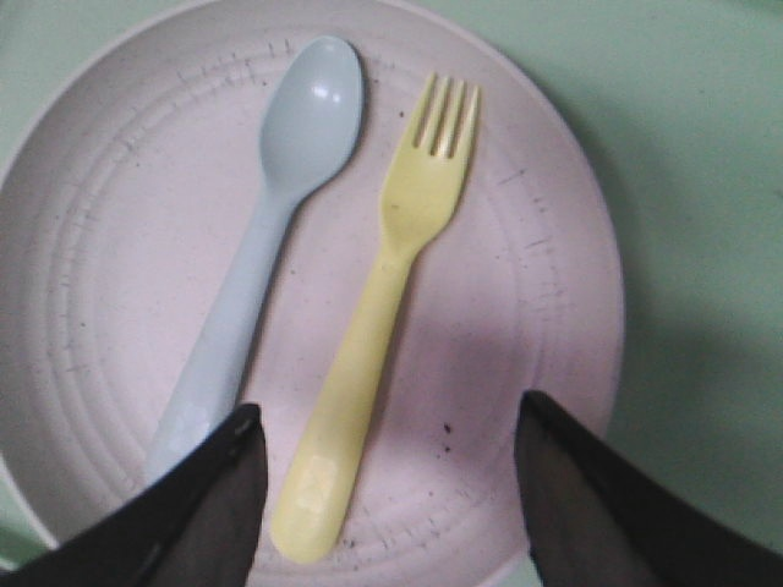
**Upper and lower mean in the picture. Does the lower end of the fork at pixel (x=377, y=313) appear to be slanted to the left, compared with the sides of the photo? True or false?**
true

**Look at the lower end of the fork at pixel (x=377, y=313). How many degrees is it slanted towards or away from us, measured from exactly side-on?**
towards by 1°

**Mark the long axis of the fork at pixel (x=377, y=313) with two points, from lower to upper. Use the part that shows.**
(x=290, y=559) and (x=459, y=80)

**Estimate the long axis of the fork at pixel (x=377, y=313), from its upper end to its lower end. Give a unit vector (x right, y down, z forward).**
x=-0.33, y=0.94, z=-0.05

